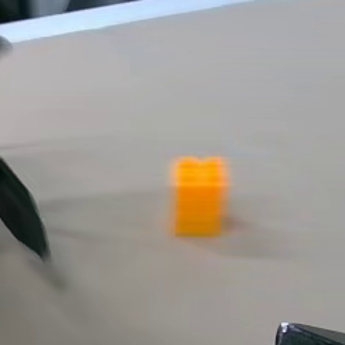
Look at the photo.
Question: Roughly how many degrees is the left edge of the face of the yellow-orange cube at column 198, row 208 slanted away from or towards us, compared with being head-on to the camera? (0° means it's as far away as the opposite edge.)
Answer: Towards us by 3°

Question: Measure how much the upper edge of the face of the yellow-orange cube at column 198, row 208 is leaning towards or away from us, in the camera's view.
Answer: Towards us by 29°

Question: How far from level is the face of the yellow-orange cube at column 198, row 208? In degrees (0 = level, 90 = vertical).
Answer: 88°

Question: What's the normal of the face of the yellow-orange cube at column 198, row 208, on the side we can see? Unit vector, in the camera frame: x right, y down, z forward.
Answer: x=0.01, y=0.43, z=-0.90

